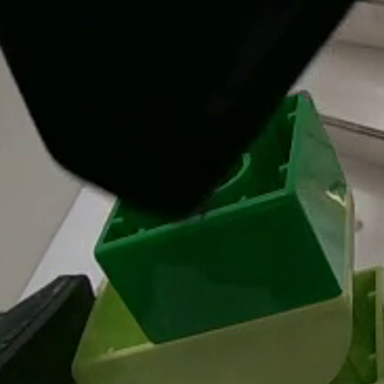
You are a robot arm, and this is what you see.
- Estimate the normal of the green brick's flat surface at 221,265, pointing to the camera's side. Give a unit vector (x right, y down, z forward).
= [-0.18, 0.51, -0.84]
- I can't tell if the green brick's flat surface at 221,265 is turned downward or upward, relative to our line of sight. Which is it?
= down
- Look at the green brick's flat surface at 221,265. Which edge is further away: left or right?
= left
